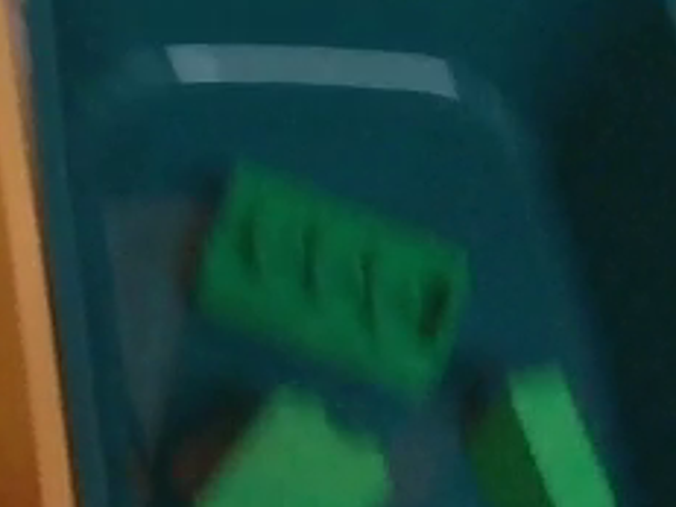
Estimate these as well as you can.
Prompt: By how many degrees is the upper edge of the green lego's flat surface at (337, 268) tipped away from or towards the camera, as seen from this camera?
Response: Away from the camera by 31 degrees.

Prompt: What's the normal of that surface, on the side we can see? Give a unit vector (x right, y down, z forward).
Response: (0.21, -0.51, -0.83)

